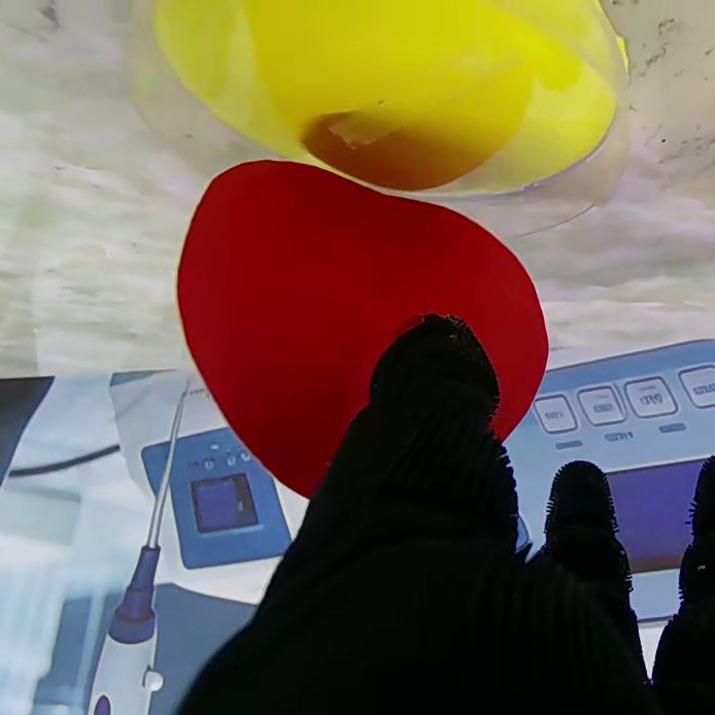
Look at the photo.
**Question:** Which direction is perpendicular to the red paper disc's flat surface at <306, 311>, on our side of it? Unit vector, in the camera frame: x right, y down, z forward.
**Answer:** (0.15, -0.11, -0.98)

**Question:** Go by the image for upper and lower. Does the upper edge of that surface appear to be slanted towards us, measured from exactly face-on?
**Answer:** no

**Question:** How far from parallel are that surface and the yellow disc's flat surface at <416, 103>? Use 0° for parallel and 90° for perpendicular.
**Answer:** 86 degrees

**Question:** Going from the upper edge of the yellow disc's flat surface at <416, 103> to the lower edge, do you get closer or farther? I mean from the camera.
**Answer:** farther

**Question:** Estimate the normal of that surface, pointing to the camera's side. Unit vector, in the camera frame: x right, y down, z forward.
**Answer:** (-0.05, 0.98, -0.20)

